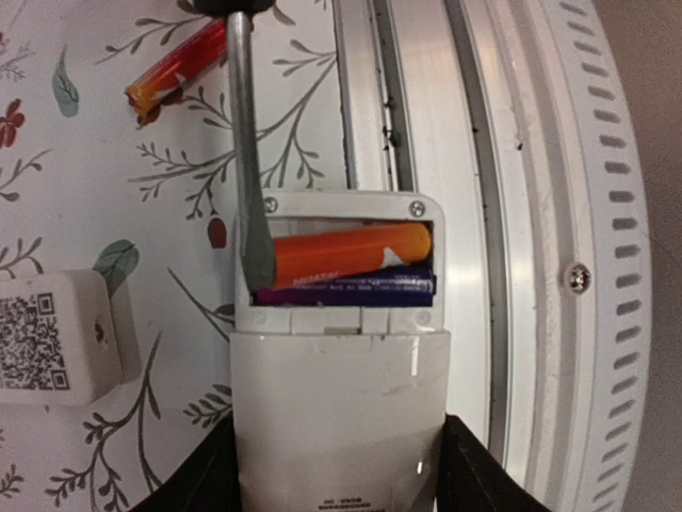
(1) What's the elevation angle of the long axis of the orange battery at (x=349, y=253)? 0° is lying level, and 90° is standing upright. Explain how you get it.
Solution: Ends: right (x=431, y=239); left (x=267, y=266)
Axis, left to right (right, down, forward): x=0.98, y=-0.16, z=0.13
Up: x=0.12, y=-0.02, z=-0.99
Result: 0 deg
